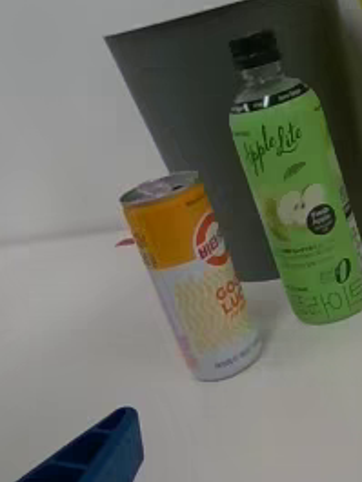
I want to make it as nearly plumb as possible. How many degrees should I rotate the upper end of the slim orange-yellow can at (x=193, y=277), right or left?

0°

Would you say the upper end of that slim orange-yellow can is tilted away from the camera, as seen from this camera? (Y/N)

N

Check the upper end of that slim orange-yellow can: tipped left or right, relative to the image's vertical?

left

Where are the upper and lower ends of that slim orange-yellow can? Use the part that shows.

(x=153, y=179) and (x=233, y=374)

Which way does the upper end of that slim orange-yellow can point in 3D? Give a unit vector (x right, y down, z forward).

(-0.35, -0.89, -0.29)

